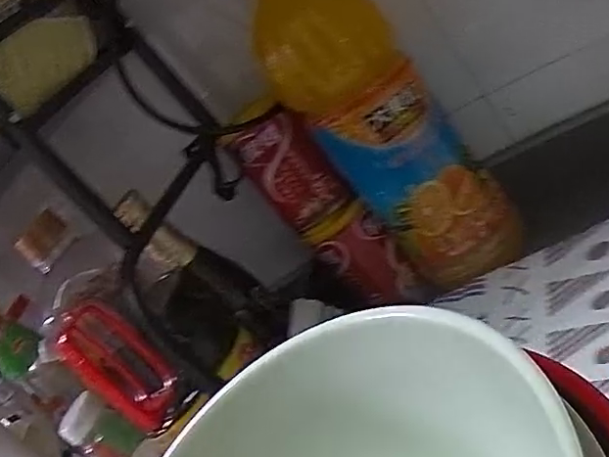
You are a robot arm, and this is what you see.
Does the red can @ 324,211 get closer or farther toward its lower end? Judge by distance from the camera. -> Farther.
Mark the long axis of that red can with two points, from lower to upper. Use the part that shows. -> 403,302 and 246,120
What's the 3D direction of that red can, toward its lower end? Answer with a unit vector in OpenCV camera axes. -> [0.66, 0.74, 0.15]
